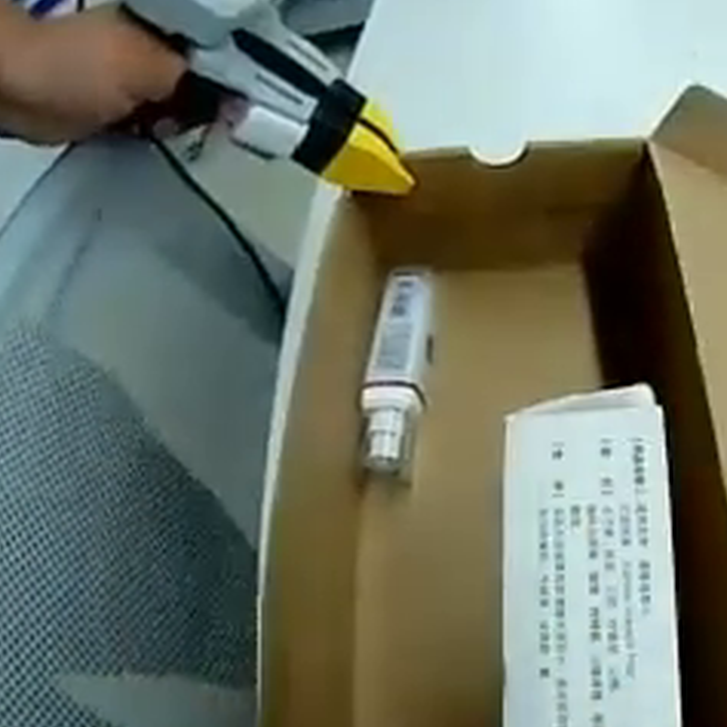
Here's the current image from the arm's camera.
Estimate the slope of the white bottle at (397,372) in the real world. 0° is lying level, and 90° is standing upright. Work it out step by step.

Ends: upper (413,269); lower (384,475)
Axis, lower to upper (right, down, forward): x=0.14, y=-0.84, z=0.52
Up: x=-0.28, y=-0.58, z=-0.76
Result: 3 degrees

